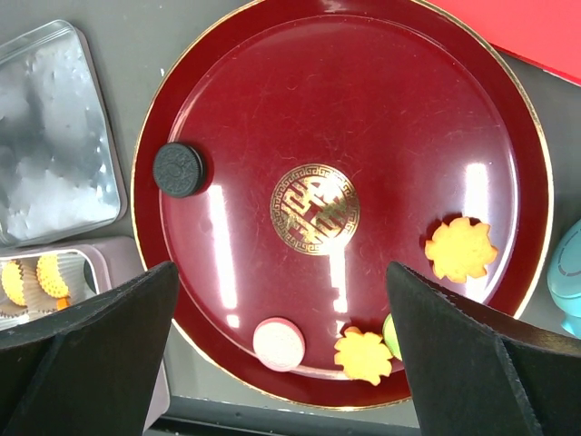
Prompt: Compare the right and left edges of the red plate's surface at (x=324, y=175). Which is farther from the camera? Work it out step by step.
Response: Normal (right, down, forward): (-0.29, 0.14, -0.95)
Result: the left edge

